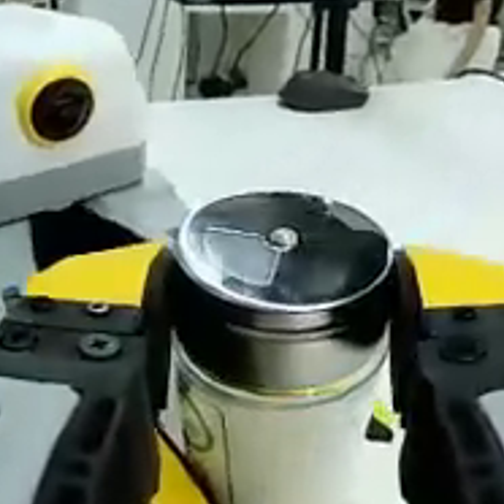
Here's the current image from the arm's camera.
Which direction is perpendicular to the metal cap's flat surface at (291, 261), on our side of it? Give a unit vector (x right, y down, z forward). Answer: x=0.01, y=-0.78, z=-0.62
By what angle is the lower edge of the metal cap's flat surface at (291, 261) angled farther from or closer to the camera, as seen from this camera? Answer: 51 degrees closer
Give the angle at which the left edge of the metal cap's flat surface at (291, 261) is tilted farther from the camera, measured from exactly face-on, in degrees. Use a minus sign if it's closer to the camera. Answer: -3
